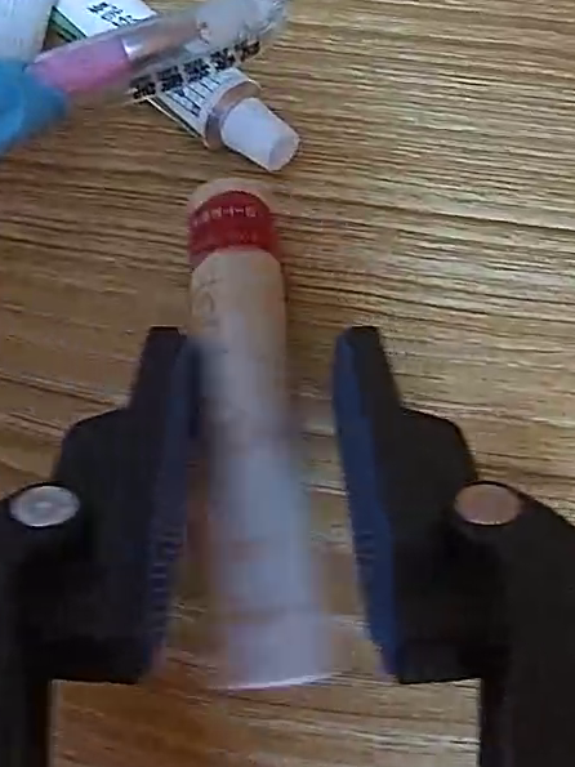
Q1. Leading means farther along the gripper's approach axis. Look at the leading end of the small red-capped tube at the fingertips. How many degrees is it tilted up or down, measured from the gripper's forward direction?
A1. 37° up

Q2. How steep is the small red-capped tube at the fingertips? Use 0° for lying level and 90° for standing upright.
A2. 1°

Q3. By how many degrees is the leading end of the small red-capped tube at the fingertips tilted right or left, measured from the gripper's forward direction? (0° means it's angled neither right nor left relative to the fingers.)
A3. 6° left

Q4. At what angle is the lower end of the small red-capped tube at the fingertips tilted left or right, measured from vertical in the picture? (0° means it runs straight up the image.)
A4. 5° right

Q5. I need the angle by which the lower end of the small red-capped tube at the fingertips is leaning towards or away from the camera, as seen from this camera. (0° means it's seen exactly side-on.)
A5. 21° towards the camera

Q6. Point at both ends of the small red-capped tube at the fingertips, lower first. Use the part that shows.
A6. (274, 688) and (231, 179)

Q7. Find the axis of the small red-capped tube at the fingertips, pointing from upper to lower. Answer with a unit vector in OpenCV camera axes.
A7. [0.10, 0.92, -0.37]

